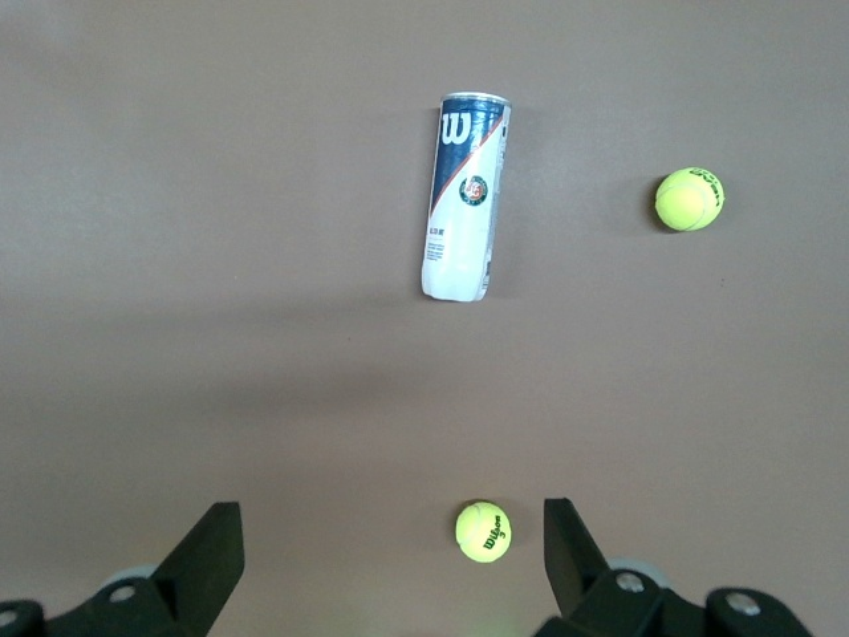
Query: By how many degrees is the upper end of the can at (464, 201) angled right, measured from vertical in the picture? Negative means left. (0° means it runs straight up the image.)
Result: 4
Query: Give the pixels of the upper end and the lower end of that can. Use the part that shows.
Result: (471, 92) and (457, 301)
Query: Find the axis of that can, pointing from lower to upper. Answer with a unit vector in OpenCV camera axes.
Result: [0.05, -0.97, -0.23]
